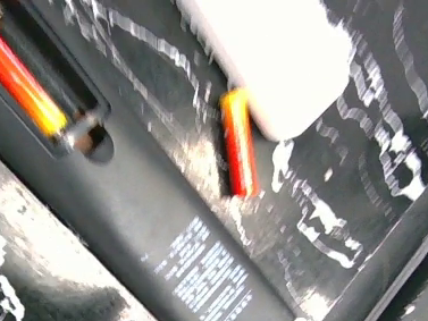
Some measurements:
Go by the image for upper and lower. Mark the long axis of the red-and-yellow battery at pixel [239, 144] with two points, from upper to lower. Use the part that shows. [232, 89] and [245, 196]
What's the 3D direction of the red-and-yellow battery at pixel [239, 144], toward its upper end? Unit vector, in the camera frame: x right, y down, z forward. (-0.15, -0.99, 0.02)
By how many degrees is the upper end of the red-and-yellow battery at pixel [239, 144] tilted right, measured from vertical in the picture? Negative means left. -7
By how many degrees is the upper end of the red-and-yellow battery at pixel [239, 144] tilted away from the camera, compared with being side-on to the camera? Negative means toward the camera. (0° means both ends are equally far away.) 2
